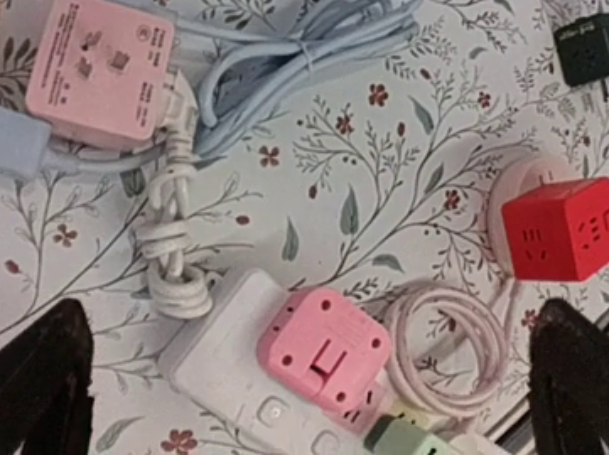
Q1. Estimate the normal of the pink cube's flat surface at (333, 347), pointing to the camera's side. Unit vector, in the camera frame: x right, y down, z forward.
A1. (0.45, -0.01, -0.89)

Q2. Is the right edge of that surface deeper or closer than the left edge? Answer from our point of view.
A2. Deeper.

